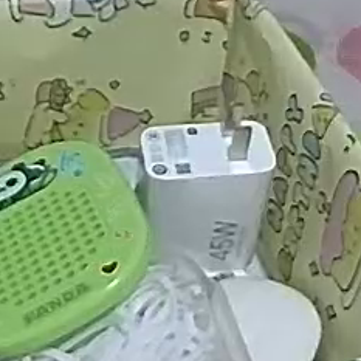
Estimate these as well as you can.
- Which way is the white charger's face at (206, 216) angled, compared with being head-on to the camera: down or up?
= Down.
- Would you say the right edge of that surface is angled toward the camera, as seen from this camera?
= No.
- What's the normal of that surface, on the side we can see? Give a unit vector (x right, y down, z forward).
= x=0.14, y=0.72, z=-0.68
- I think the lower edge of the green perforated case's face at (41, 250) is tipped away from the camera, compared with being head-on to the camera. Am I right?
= No.
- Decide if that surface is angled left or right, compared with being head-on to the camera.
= Left.
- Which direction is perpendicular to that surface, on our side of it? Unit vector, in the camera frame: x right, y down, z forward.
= x=-0.39, y=-0.65, z=-0.65
